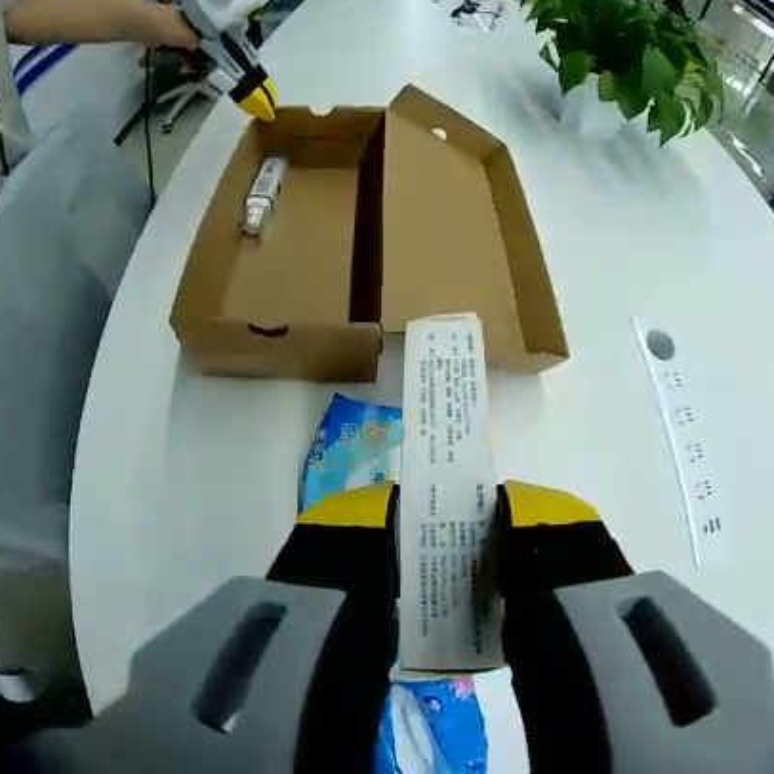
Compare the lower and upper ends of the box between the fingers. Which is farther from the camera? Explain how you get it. Ends: upper <448, 315>; lower <445, 672>
Axis, lower to upper (right, down, forward): x=0.09, y=-0.88, z=0.47
Result: Upper
